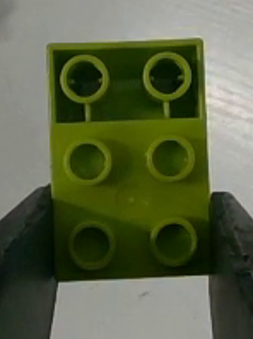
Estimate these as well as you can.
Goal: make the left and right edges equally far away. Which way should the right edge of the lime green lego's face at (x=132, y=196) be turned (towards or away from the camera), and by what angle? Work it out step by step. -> Normal (right, down, forward): (-0.11, 0.01, -0.99)
Result: Turn it away from the camera by 6 deg
